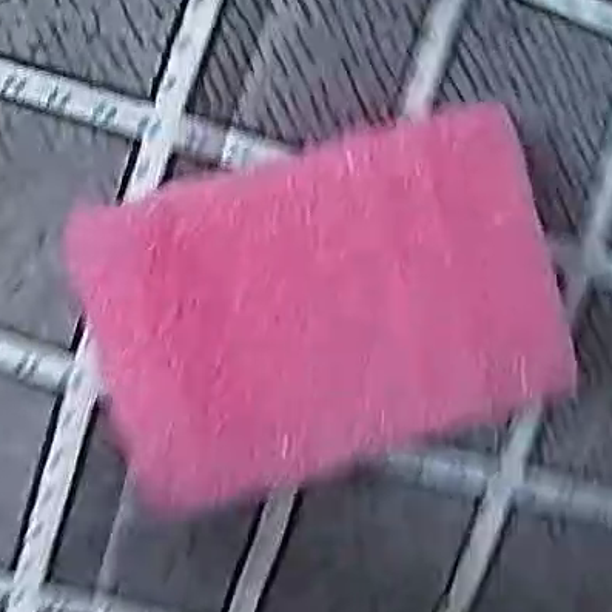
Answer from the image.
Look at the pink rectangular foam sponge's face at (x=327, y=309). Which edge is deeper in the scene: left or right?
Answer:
the right edge
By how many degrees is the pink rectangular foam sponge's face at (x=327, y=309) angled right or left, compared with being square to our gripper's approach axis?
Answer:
7° right
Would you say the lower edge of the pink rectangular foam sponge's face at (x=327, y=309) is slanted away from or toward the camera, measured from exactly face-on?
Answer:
away from the camera
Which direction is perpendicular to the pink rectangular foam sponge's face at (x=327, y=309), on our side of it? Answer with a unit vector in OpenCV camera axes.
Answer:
(0.12, 0.21, -0.97)
